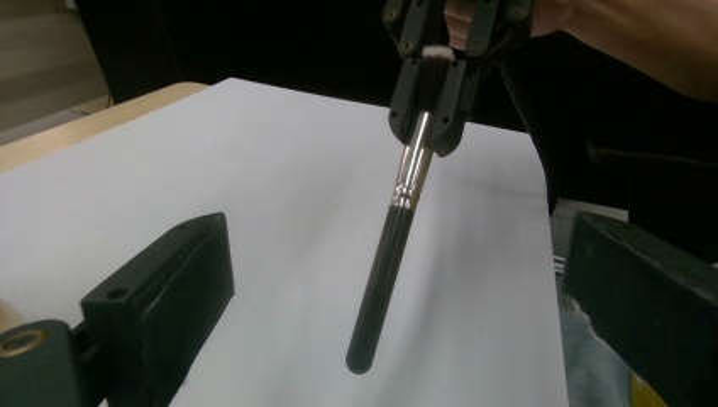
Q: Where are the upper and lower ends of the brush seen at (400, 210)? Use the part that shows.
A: (442, 45) and (358, 374)
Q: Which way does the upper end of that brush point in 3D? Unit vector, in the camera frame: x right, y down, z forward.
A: x=0.26, y=-0.96, z=0.13
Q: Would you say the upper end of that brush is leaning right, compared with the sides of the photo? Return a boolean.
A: True
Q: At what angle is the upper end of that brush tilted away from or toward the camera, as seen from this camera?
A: Away by 10°
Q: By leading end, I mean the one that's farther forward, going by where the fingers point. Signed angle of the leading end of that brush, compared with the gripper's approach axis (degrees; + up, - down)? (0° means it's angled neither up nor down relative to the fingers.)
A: 65
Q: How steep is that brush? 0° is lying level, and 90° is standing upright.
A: 46°
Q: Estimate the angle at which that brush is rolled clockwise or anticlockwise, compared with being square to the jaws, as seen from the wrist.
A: Clockwise by 17°
